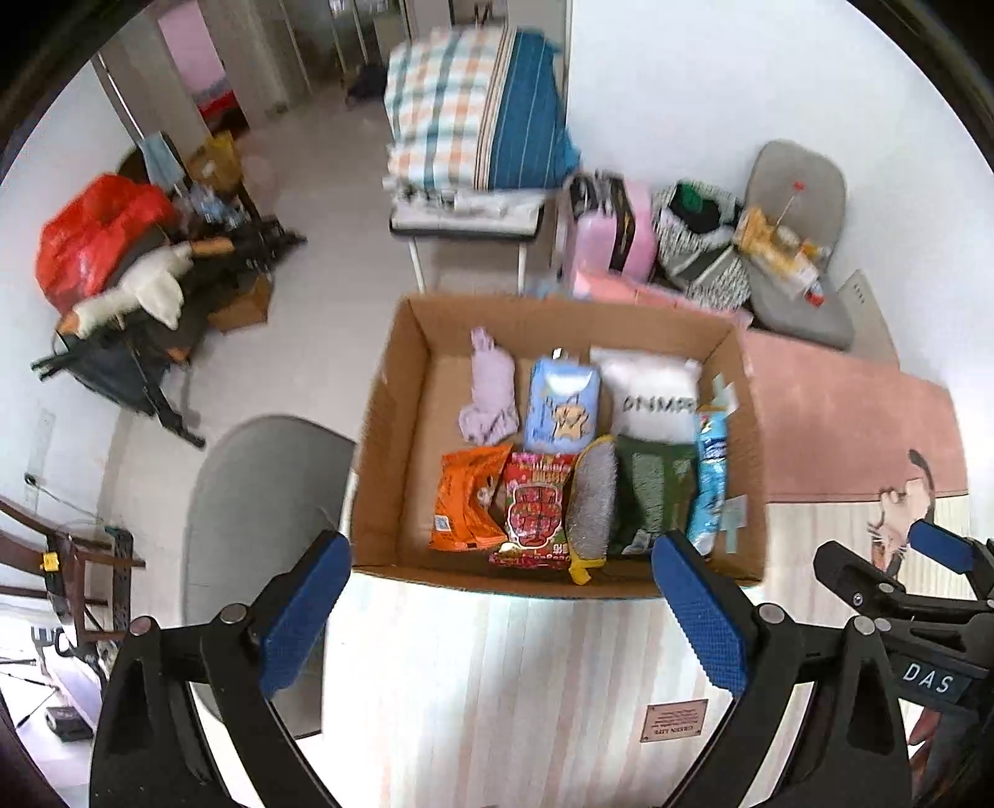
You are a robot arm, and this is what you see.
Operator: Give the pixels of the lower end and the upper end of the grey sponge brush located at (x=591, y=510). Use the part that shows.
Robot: (x=582, y=585) and (x=598, y=434)
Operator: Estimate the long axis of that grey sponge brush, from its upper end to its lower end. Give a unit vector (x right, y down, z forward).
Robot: x=-0.15, y=0.92, z=-0.37
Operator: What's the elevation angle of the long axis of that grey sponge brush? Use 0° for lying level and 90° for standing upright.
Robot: 1 deg.
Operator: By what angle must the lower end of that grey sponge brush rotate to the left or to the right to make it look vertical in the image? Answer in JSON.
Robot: {"turn": "right", "degrees": 6}
